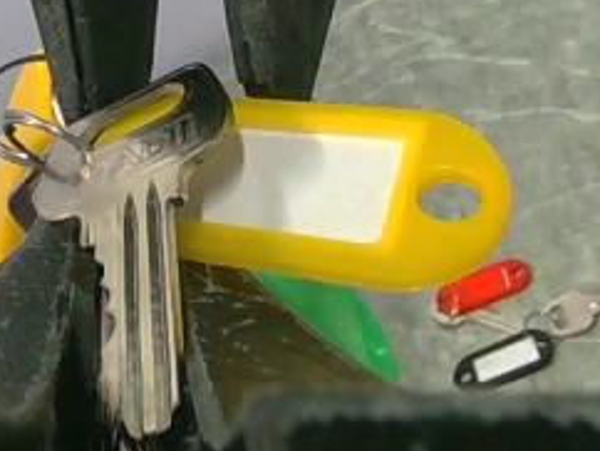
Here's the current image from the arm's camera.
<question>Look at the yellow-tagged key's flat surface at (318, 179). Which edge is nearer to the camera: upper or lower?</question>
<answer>lower</answer>
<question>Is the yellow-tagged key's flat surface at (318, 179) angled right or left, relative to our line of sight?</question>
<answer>left</answer>
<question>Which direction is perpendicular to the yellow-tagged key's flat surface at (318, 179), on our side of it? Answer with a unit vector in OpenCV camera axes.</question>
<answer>x=-0.29, y=-0.48, z=-0.83</answer>
